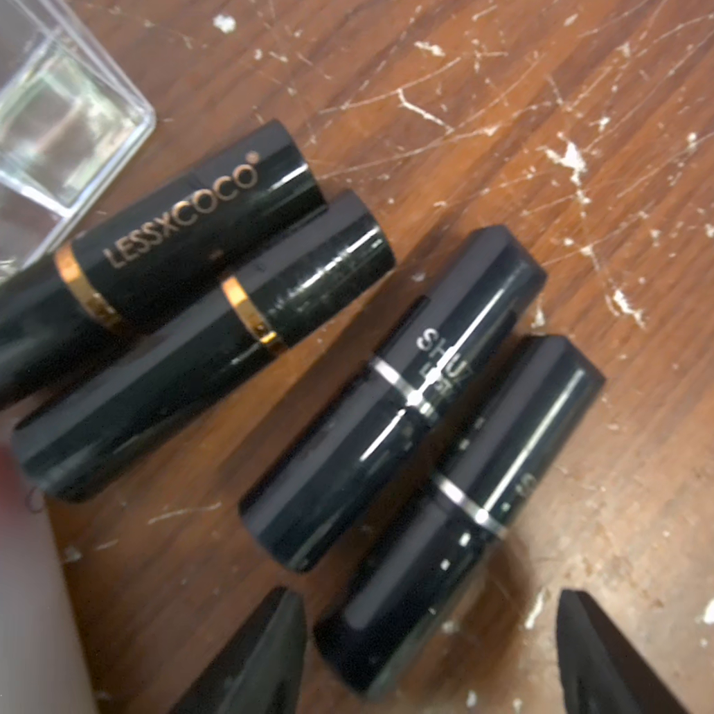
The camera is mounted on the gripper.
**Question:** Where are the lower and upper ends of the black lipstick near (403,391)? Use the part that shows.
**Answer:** (270,553) and (523,245)

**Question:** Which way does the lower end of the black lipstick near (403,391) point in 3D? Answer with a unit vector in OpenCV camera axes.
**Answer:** x=-0.67, y=0.74, z=-0.01

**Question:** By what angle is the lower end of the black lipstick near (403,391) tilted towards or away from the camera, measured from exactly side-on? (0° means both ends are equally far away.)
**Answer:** Towards by 1°.

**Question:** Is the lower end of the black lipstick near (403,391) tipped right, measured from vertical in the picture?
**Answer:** No.

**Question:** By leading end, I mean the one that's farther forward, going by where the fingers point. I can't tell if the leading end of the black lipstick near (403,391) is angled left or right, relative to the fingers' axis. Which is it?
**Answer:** Right.

